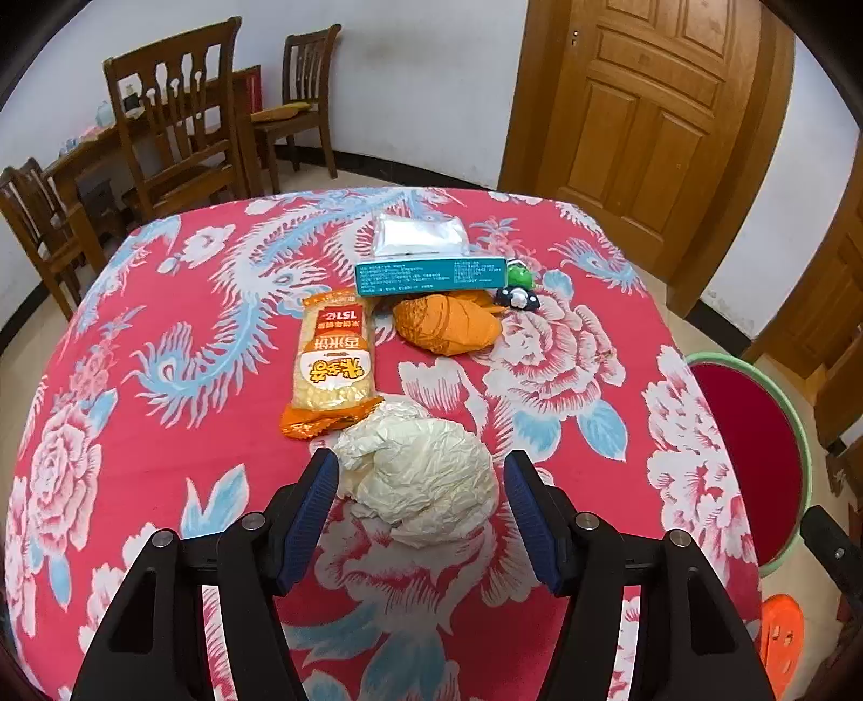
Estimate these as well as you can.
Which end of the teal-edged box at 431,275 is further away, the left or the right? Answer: the right end
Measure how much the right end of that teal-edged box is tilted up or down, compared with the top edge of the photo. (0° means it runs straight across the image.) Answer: up by 2 deg
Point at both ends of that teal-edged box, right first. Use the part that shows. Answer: 506,273 and 355,280
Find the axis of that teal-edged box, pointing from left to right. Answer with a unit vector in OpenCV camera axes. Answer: (0.98, -0.09, 0.20)
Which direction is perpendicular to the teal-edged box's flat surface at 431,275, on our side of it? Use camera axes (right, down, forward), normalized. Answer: (0.22, 0.31, -0.93)
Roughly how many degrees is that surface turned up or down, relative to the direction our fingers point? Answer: down by 6 deg
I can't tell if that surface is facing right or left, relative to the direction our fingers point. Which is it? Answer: right
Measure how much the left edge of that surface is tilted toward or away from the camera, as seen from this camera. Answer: toward the camera by 13 deg
